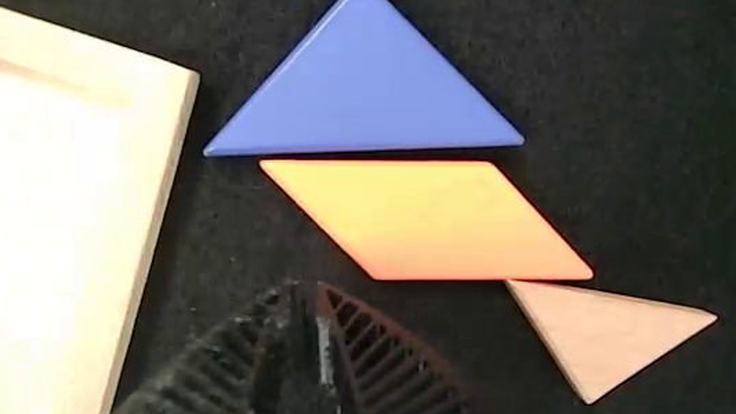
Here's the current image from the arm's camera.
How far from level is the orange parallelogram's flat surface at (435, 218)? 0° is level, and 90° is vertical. 1°
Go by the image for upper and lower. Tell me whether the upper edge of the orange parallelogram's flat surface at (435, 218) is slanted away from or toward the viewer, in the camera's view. toward
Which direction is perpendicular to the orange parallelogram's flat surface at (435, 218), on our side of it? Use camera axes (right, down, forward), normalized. (0.07, 0.14, -0.99)
